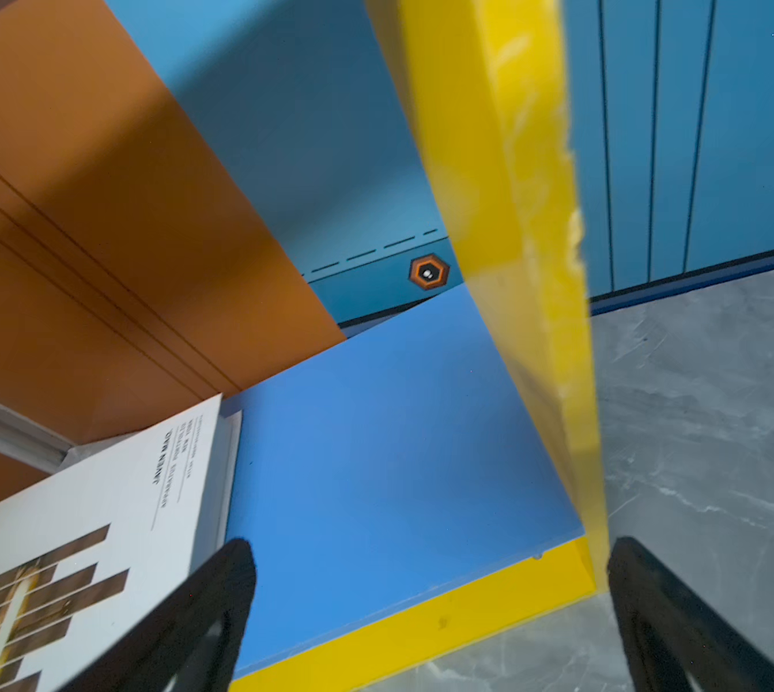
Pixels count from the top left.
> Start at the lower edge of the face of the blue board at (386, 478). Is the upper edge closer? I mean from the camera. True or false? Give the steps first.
Normal (right, down, forward): (-0.42, -0.62, -0.66)
Result: False
